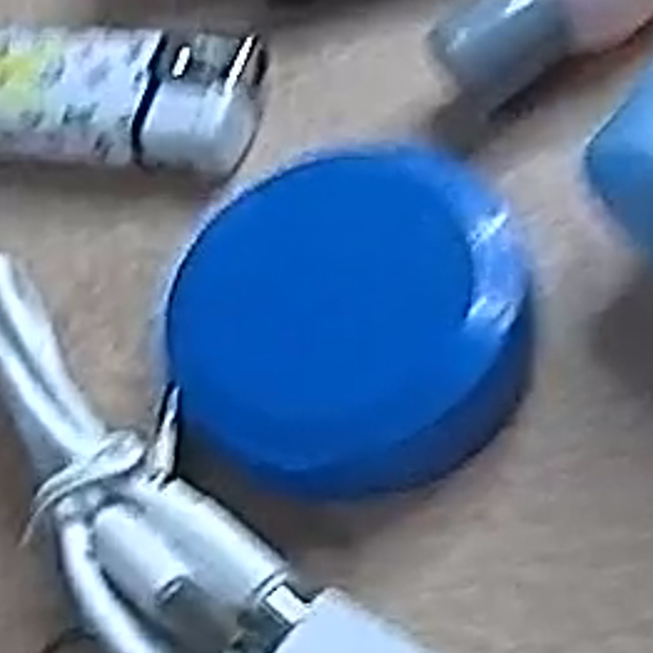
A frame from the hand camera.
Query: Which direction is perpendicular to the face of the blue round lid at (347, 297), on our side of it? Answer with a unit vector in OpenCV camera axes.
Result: x=-0.28, y=-0.48, z=-0.83
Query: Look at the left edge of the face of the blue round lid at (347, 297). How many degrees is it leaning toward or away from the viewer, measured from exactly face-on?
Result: Away by 18 degrees
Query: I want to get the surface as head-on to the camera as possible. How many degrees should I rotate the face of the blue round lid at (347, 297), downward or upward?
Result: Turn it down by 31 degrees
